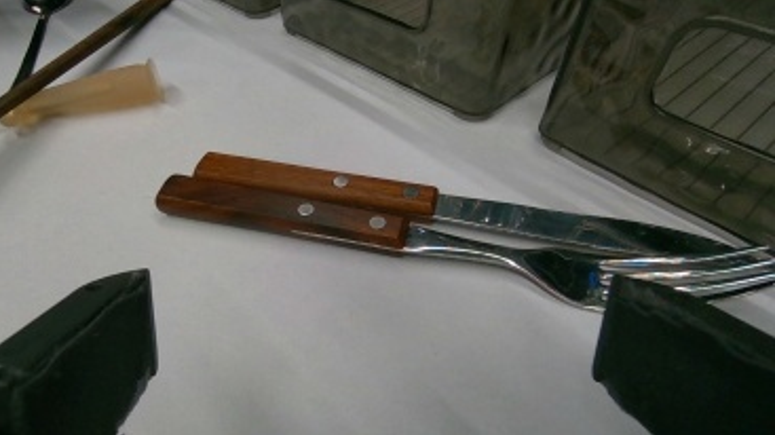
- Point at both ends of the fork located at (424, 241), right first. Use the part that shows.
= (767, 309) and (158, 188)
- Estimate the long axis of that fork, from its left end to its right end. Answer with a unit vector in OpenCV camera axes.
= x=0.98, y=0.19, z=-0.08
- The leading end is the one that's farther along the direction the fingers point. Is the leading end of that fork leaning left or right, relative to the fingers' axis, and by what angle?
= 75 deg left.
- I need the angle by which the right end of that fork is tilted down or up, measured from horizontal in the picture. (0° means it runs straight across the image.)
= 11 deg down.
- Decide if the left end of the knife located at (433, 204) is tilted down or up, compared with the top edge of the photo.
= Up.
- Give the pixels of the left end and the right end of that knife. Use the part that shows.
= (196, 163) and (729, 256)
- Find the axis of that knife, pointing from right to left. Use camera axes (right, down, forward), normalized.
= x=-0.98, y=-0.19, z=0.07
